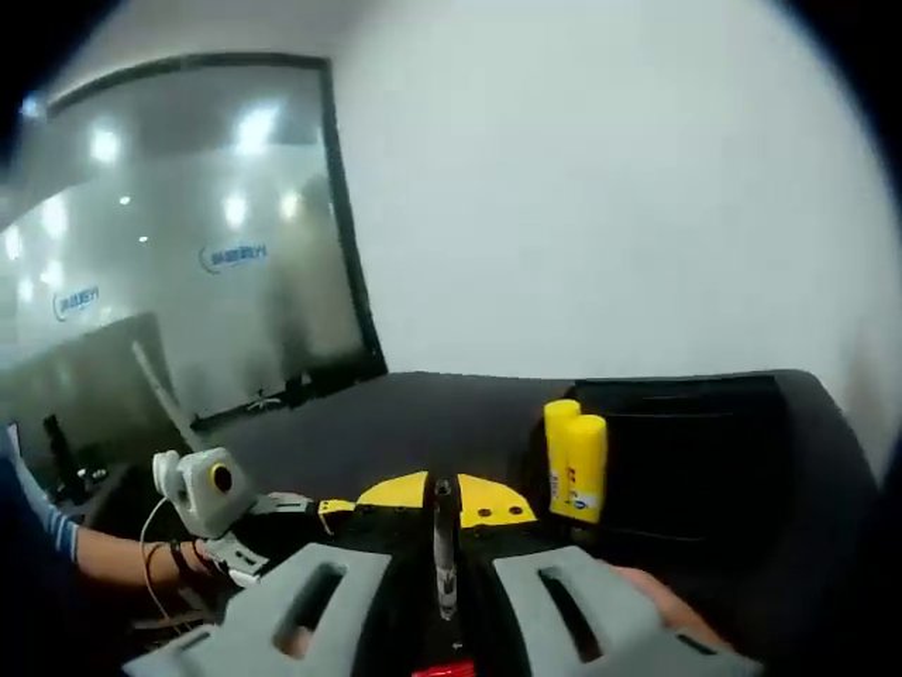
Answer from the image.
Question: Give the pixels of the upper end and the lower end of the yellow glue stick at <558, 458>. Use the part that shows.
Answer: <554, 400> and <559, 515>

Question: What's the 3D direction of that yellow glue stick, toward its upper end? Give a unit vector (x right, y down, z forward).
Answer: x=-0.10, y=-0.99, z=0.12

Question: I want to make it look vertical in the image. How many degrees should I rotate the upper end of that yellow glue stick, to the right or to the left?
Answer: turn it 2 degrees to the right

